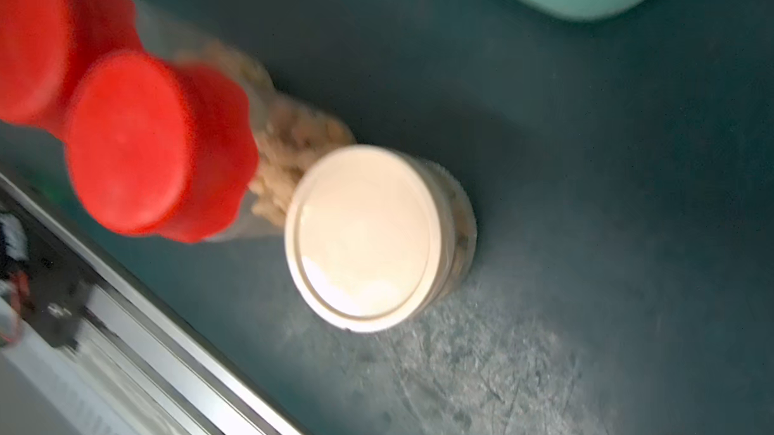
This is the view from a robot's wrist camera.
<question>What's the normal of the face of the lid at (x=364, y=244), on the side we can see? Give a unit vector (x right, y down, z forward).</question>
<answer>x=-0.38, y=0.02, z=-0.92</answer>
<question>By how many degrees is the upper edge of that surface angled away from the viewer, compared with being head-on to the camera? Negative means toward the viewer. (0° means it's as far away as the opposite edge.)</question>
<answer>-4</answer>
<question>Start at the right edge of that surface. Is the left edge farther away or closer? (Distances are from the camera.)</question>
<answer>Farther away</answer>
